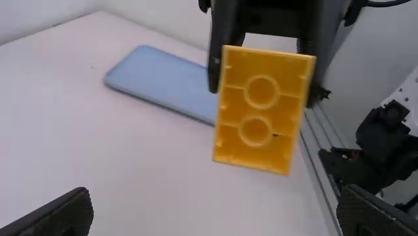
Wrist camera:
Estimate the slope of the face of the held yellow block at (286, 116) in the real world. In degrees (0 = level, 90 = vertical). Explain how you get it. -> Normal (right, down, forward): (-0.20, 0.38, -0.90)
Up: (0.36, -0.77, -0.52)
Result: 84°
